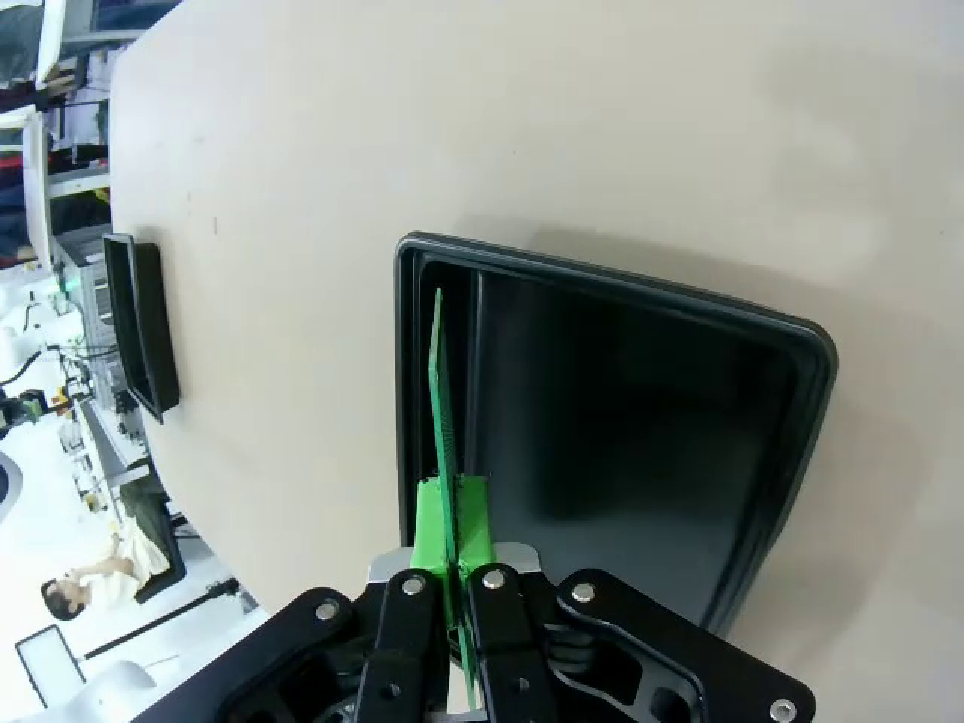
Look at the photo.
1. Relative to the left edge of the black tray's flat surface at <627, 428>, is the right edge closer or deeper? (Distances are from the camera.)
closer
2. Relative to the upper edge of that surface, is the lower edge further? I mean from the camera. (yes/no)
yes
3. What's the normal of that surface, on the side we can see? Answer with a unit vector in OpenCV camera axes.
(-0.64, 0.26, -0.72)
